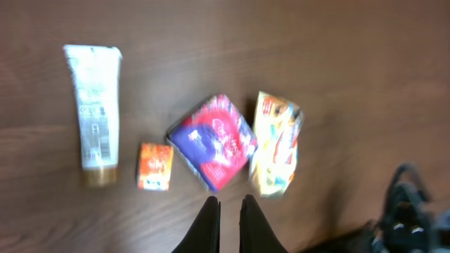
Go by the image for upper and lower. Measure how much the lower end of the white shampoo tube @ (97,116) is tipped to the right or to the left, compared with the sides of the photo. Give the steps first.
Ends: lower (100,186); upper (95,45)
Result: 2° right
